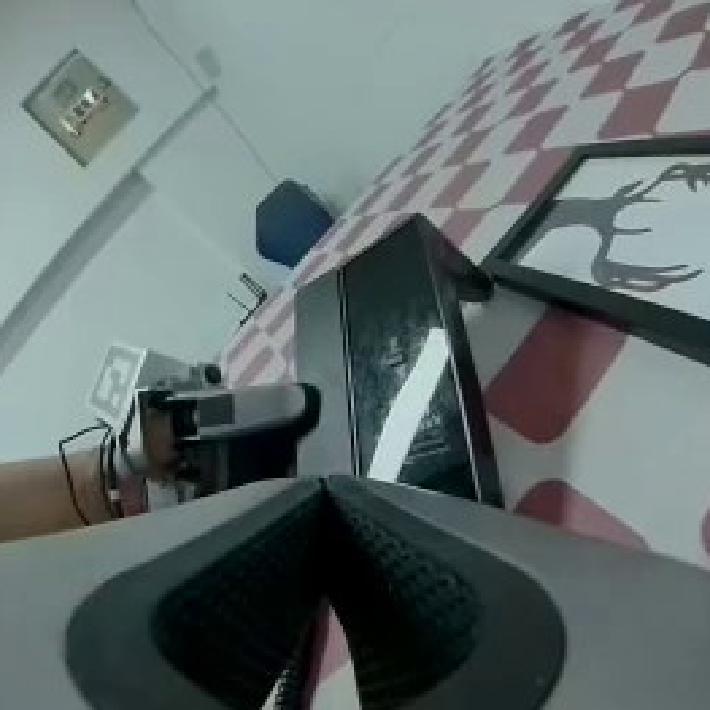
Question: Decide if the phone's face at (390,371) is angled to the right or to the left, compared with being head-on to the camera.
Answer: To the left

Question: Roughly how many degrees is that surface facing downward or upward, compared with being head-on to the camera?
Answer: 15° upward

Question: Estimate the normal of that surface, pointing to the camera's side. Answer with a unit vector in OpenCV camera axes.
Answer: (-0.67, -0.24, -0.70)

